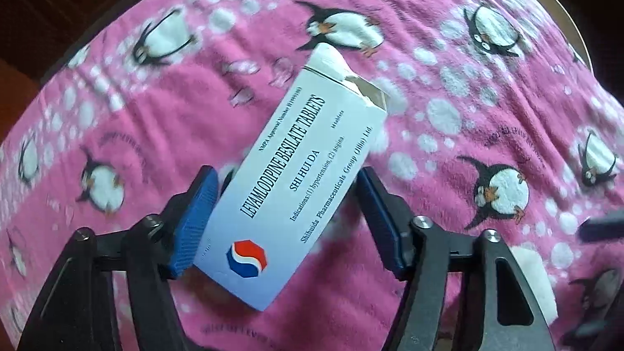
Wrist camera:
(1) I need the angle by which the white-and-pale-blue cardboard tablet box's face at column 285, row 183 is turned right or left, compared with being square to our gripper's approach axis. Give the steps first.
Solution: Normal (right, down, forward): [0.06, -0.03, -1.00]
Fingers: [-0.10, -0.50, 0.86]
Result: 4 degrees left
